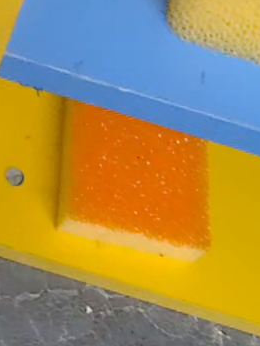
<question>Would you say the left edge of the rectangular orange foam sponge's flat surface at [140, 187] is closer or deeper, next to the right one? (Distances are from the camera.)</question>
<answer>closer</answer>
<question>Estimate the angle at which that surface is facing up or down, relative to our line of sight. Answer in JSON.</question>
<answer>{"direction": "up", "degrees": 27}</answer>
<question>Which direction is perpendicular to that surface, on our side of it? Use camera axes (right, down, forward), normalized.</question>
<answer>(0.38, -0.43, -0.82)</answer>
